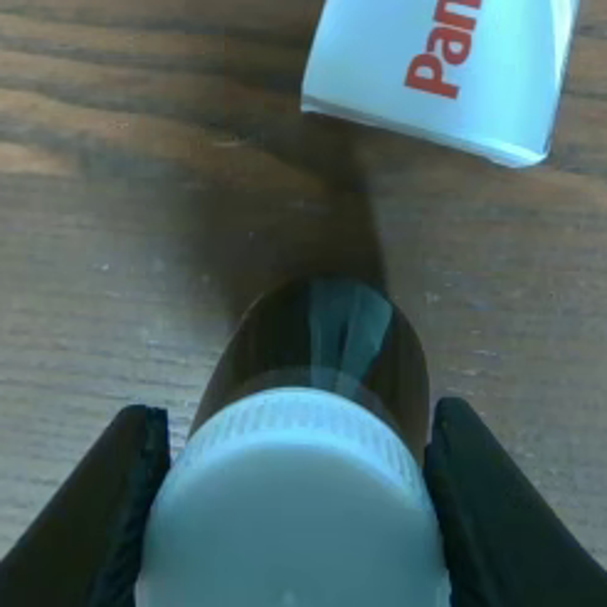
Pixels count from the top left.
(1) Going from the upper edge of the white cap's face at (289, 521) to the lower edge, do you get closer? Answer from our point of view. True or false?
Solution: False.
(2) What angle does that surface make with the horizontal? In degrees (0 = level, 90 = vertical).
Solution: 3°.
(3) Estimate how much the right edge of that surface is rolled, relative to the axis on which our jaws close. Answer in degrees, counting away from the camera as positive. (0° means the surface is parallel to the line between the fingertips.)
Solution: -3
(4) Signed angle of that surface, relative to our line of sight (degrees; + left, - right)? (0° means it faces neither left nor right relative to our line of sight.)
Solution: 1
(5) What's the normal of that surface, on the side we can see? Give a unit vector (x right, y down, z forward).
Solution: x=0.00, y=0.10, z=-0.99
